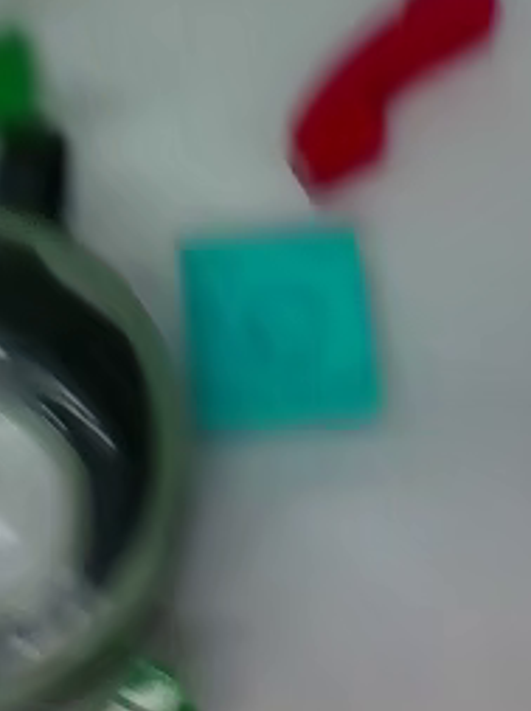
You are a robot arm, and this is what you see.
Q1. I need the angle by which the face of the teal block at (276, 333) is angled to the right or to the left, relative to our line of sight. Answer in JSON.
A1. {"direction": "right", "degrees": 1}

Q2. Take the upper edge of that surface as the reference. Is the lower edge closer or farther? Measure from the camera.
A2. closer

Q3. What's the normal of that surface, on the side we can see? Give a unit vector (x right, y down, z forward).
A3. [0.01, -0.20, -0.98]

